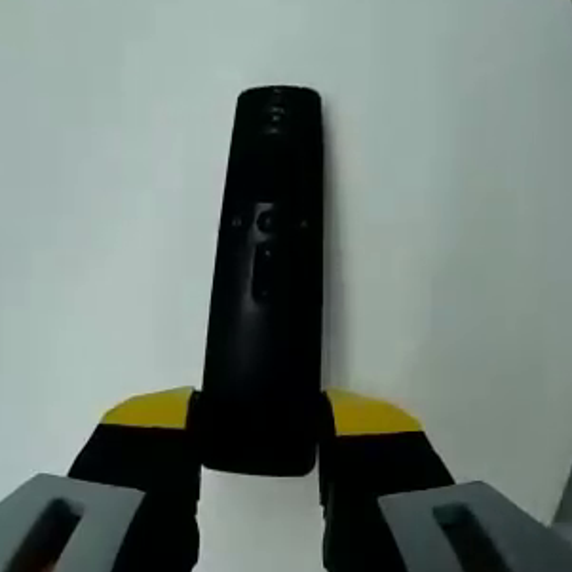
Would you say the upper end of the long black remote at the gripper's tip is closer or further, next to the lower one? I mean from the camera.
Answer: further
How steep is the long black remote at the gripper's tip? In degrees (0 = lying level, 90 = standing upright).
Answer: 6 deg
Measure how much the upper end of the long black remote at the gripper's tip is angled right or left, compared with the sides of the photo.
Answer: right by 3 deg
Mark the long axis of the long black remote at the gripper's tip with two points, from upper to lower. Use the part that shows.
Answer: column 278, row 87 and column 257, row 474
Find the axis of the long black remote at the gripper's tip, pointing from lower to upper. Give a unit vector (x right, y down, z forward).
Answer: [0.04, -0.97, 0.22]
